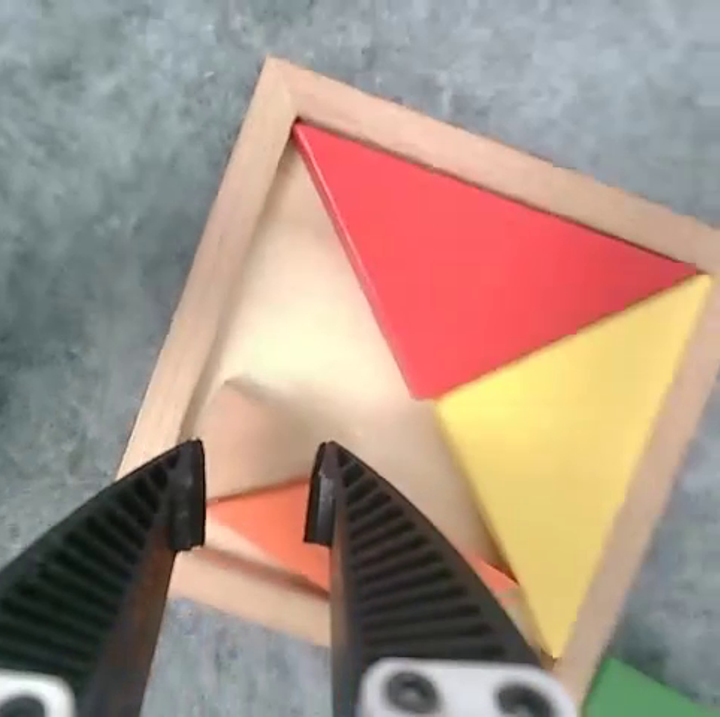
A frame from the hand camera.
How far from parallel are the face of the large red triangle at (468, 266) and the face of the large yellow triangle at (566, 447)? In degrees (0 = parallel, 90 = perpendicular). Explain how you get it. Normal (right, down, forward): x=0.20, y=0.06, z=-0.98
Other normal: x=0.19, y=0.07, z=-0.98
Result: 1 degree
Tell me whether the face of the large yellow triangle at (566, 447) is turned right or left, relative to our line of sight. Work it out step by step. Normal (right, down, forward): x=0.19, y=0.07, z=-0.98
Result: right
